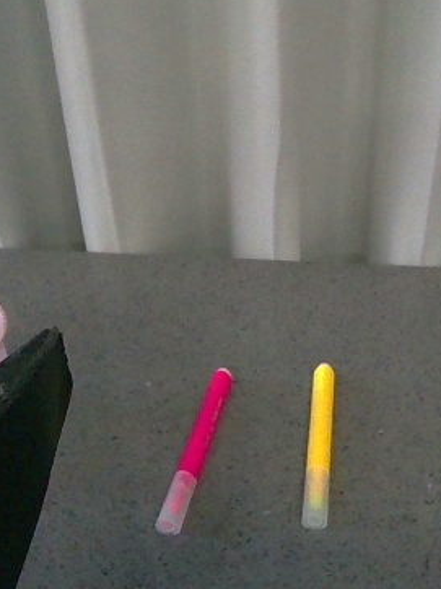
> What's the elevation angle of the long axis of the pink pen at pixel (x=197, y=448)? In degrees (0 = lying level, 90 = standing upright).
1 deg.
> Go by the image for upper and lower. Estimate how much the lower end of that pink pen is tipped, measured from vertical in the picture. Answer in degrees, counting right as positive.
-20
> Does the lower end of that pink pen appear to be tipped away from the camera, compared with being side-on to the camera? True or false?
False.
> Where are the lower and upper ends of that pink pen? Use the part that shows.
(x=165, y=534) and (x=225, y=369)
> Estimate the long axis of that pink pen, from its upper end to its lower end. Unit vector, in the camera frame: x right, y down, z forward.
[-0.26, 0.59, -0.77]
